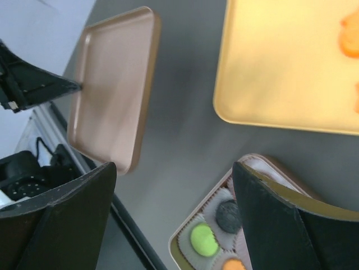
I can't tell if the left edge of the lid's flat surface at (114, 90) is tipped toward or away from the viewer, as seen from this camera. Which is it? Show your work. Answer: Normal (right, down, forward): (-0.68, -0.06, -0.73)
Result: Away.
